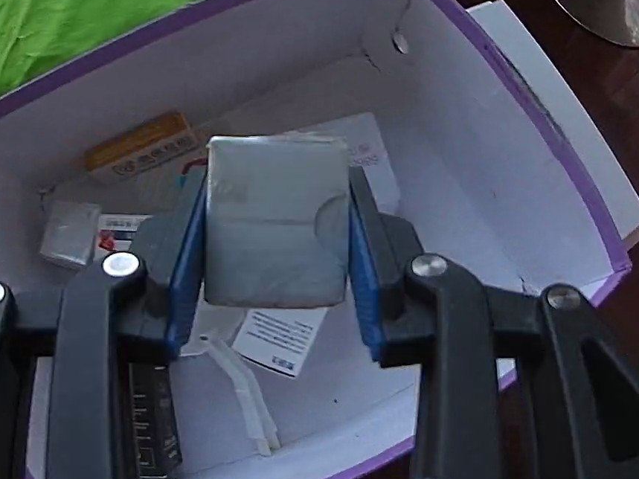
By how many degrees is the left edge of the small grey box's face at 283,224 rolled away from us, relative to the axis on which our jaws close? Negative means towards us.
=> 0
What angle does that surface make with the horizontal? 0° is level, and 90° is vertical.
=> 16°
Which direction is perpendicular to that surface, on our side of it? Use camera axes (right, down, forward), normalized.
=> x=0.09, y=0.02, z=-1.00
